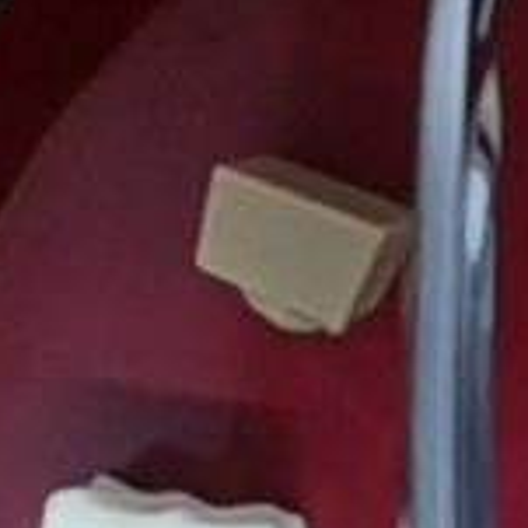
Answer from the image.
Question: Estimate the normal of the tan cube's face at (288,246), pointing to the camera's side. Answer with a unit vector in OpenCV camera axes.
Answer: x=-0.39, y=0.16, z=-0.91

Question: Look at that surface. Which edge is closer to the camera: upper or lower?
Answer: The upper edge

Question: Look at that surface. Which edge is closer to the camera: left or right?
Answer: The right edge

